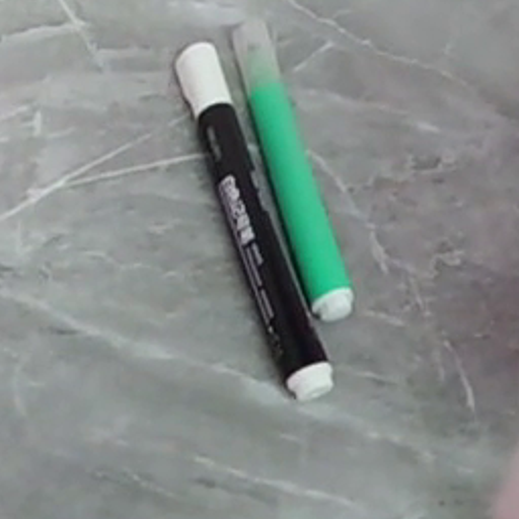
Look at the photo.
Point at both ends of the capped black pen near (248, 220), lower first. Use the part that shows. (313, 398) and (192, 43)
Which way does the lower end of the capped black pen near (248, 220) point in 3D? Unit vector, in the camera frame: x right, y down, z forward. x=0.32, y=0.85, z=-0.41
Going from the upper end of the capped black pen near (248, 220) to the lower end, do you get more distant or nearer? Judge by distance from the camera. nearer
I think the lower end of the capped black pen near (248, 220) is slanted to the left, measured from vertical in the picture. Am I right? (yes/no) no
